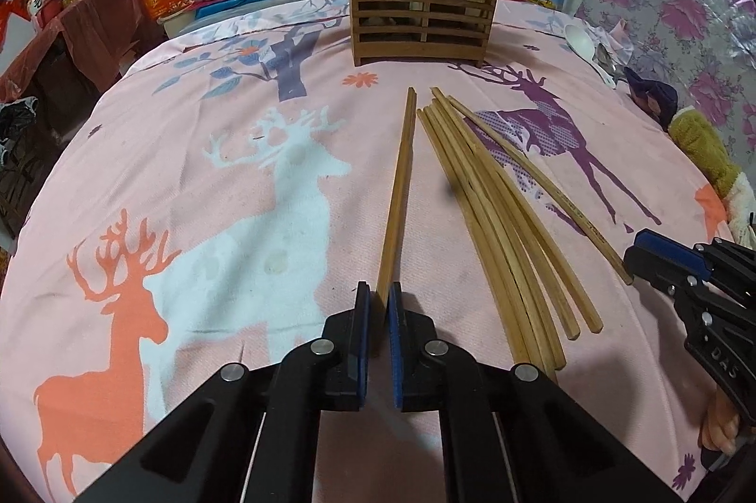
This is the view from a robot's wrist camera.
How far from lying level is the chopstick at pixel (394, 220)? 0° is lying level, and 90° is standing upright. 0°.
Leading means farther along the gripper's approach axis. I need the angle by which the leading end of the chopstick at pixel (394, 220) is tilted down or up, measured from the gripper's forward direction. Up by 40°.
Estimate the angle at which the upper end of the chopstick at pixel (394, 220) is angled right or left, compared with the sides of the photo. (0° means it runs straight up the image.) Right by 9°.
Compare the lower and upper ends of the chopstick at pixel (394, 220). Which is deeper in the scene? Upper.
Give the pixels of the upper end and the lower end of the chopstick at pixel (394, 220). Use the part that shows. (414, 88) and (372, 352)
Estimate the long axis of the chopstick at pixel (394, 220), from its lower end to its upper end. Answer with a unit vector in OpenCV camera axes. (0.16, -0.87, 0.46)
